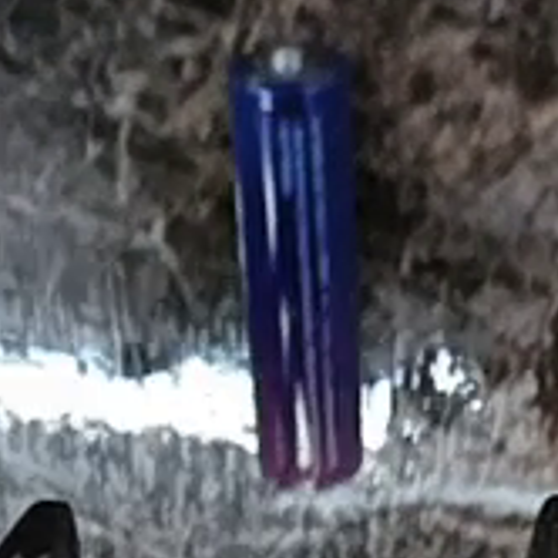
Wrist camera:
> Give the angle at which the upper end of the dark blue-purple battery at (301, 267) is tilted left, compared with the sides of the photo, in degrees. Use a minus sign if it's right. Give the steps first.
Ends: upper (292, 48); lower (311, 486)
Result: 2
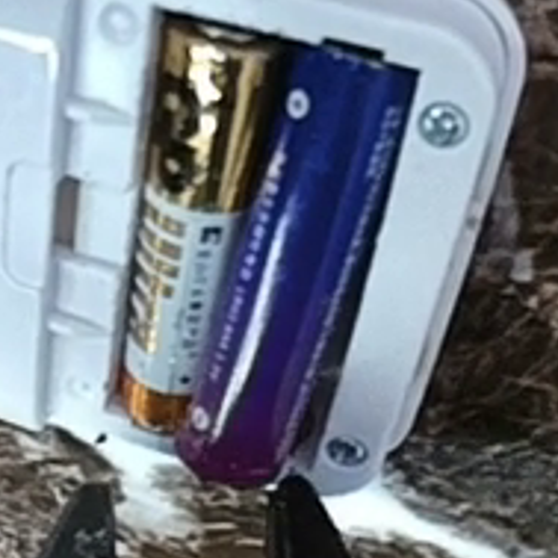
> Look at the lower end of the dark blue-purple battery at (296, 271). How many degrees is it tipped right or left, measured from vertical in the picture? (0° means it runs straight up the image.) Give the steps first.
Ends: lower (222, 483); upper (364, 57)
Result: Left by 18°.
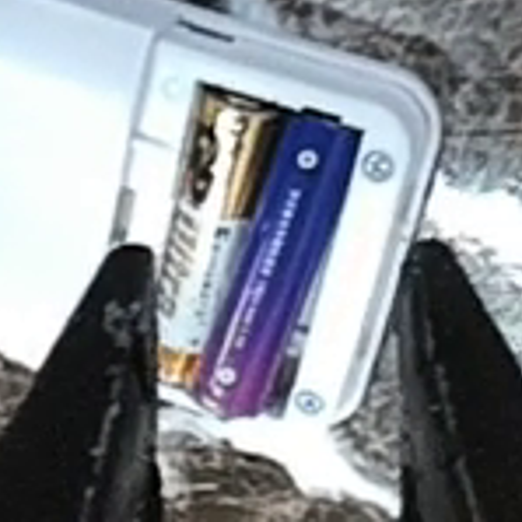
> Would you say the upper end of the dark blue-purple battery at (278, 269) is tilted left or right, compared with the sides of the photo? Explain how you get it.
Ends: upper (333, 124); lower (221, 414)
Result: Right.
